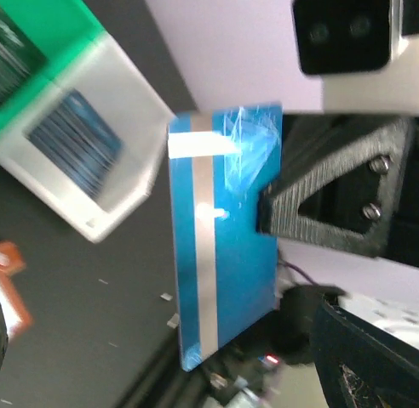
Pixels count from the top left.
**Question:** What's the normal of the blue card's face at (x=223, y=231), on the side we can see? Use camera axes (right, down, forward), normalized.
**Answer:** (0.66, 0.17, -0.74)

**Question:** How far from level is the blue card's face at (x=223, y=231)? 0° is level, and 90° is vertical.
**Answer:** 36 degrees

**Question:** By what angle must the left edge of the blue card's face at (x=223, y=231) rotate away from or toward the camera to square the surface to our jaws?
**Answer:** turn it 33 degrees away from the camera

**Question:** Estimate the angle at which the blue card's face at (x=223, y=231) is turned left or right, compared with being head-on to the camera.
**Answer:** 45 degrees right

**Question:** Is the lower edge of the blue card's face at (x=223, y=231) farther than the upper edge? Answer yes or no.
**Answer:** yes

